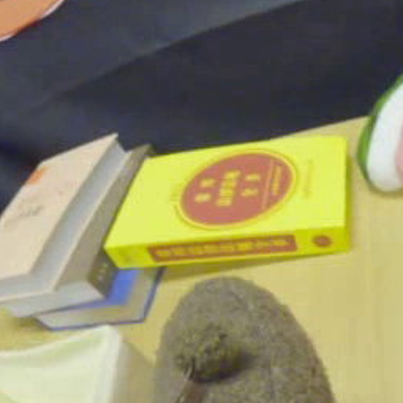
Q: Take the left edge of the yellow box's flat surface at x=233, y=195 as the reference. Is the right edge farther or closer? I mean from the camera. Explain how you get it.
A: Normal (right, down, forward): [-0.31, -0.74, -0.60]
Result: closer
